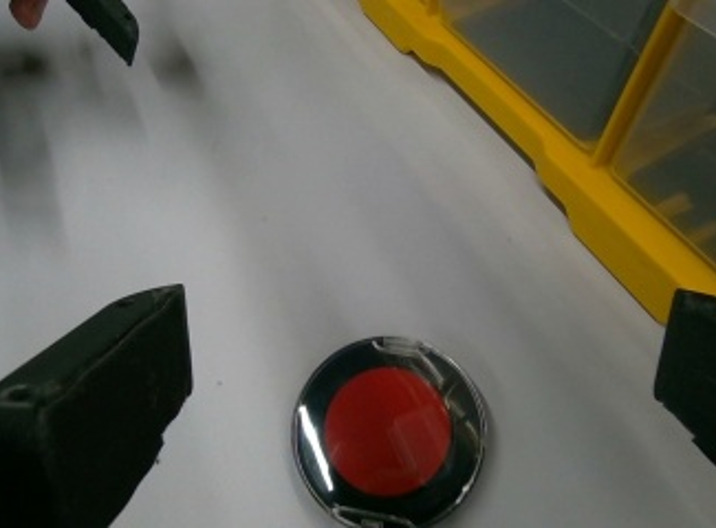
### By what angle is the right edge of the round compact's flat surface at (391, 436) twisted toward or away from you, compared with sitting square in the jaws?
toward by 3°

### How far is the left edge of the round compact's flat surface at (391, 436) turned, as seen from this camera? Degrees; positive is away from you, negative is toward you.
0

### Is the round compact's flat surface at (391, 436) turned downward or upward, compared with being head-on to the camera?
up

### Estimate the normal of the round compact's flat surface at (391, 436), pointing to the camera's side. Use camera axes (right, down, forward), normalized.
x=-0.07, y=-0.50, z=-0.87

